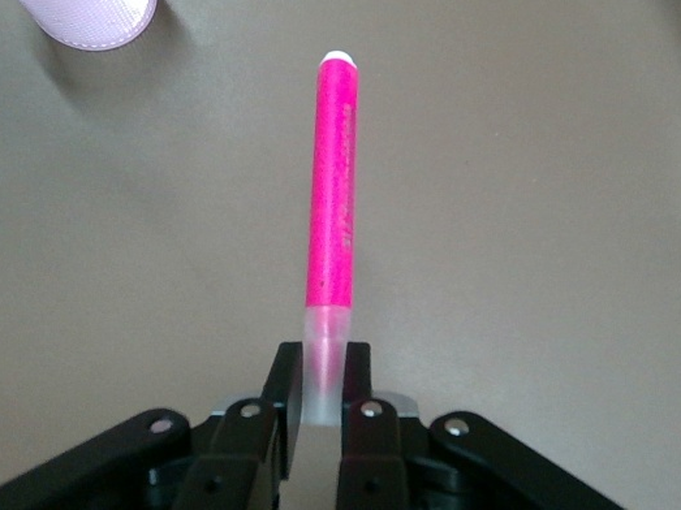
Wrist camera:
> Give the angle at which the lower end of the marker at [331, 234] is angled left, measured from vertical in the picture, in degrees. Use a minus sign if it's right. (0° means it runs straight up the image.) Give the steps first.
Ends: lower [324, 424]; upper [339, 51]
Result: 2
